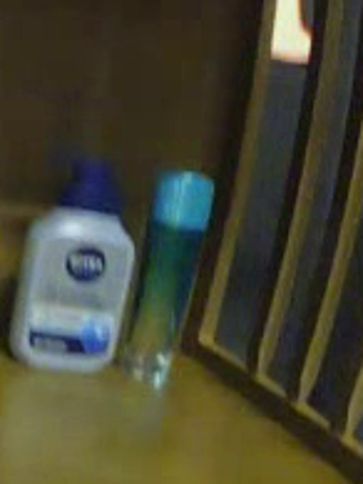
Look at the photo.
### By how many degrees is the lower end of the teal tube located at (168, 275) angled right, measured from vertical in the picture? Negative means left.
-13

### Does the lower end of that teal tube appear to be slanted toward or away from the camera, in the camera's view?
away

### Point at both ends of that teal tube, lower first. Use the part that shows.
(143, 379) and (190, 170)

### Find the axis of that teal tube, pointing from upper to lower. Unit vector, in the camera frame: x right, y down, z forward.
x=-0.20, y=0.96, z=0.20

